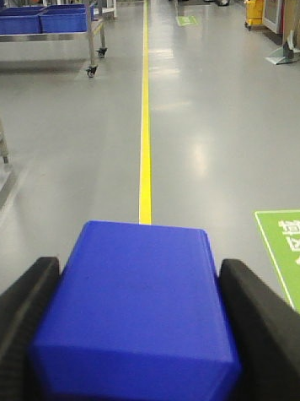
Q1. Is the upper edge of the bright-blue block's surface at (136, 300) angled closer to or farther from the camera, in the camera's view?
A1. farther

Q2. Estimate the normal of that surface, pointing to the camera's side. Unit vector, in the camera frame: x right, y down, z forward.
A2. [0.01, -0.91, -0.41]

